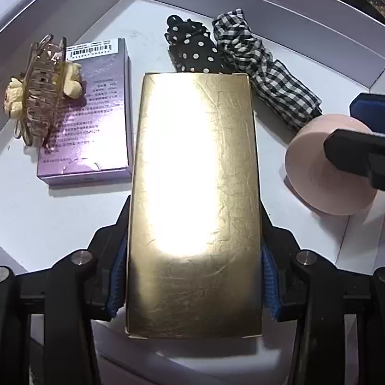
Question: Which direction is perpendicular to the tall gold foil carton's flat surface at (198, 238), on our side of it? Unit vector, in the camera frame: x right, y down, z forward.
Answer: [0.04, -0.32, -0.95]

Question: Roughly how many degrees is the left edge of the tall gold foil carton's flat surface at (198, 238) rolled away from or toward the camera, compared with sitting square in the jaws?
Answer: toward by 1 degree

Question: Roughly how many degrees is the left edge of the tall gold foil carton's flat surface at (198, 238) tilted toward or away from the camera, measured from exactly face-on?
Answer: toward by 4 degrees

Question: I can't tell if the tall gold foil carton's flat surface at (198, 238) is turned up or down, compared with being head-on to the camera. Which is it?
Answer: up

